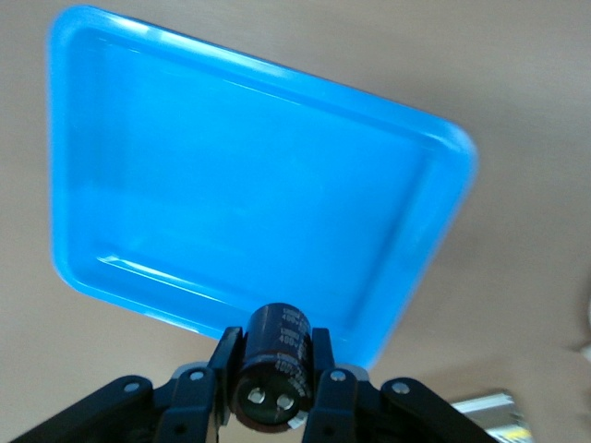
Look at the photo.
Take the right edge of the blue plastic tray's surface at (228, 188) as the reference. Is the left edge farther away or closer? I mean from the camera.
farther away
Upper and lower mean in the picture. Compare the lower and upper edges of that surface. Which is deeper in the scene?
lower
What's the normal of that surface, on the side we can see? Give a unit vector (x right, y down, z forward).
[-0.13, 0.40, -0.91]
